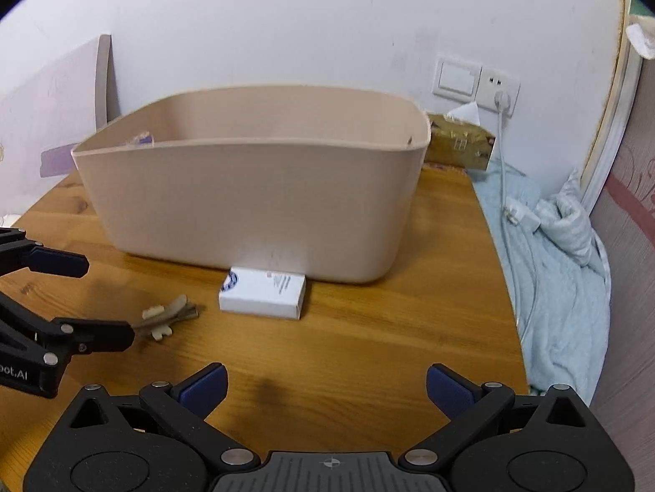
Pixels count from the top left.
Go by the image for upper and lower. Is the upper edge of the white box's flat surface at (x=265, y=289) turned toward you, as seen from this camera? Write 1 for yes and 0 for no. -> 0
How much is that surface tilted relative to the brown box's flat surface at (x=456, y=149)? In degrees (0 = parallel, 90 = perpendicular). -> 87°
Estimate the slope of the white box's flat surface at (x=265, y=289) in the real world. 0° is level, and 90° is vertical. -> 1°
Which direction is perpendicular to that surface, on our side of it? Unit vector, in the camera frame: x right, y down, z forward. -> (0.05, -0.79, -0.61)
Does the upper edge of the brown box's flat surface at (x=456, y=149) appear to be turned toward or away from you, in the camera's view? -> toward me
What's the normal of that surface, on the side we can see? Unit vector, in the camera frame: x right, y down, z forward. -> (0.07, 0.65, -0.75)
